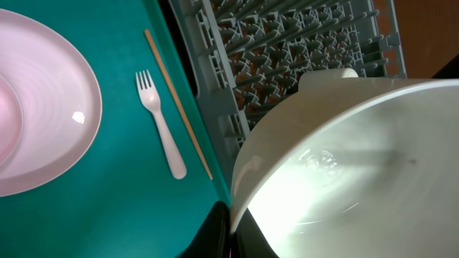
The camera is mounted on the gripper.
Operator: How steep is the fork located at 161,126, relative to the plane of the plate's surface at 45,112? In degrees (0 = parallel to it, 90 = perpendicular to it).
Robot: 1°
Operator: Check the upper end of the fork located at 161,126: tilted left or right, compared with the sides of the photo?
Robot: left
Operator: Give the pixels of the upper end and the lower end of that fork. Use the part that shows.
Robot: 140,71 and 182,178
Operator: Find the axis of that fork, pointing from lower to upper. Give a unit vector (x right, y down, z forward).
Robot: [-0.32, -0.93, -0.17]
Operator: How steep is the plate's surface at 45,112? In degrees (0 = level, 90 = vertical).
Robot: 2°
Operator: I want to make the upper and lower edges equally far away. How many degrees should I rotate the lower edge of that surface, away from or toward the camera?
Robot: turn it 4° away from the camera
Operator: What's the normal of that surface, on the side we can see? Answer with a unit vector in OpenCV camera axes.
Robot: [0.51, -0.01, -0.86]
